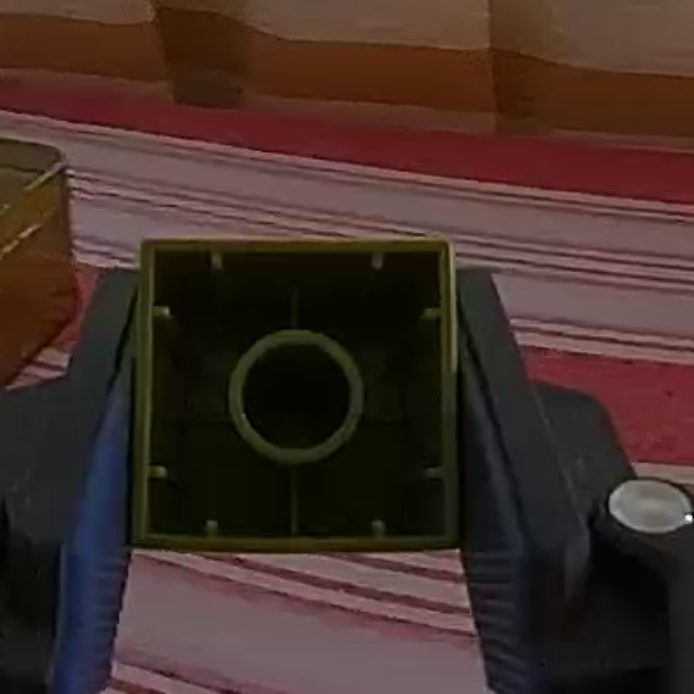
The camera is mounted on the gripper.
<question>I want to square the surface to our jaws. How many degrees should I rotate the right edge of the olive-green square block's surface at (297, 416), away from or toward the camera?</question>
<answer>Turn it away from the camera by 6 degrees</answer>
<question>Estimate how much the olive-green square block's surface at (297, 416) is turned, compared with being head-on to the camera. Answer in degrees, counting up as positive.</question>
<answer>0</answer>
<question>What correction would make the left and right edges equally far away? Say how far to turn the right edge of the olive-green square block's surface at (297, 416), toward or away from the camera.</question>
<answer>Turn it away from the camera by 6 degrees</answer>
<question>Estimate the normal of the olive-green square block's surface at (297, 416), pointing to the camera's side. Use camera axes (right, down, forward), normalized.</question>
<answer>x=-0.06, y=-0.07, z=-1.00</answer>
